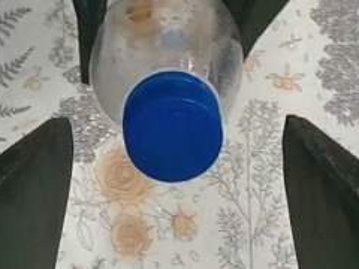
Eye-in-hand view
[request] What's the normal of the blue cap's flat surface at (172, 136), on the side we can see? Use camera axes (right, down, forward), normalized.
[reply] (0.06, 0.46, -0.88)
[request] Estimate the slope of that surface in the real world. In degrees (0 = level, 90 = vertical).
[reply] 35 degrees
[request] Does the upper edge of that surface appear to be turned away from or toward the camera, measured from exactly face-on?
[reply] toward the camera
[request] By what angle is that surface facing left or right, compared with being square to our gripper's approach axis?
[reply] right by 5 degrees
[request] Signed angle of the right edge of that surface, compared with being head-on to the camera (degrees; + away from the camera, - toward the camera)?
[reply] 4
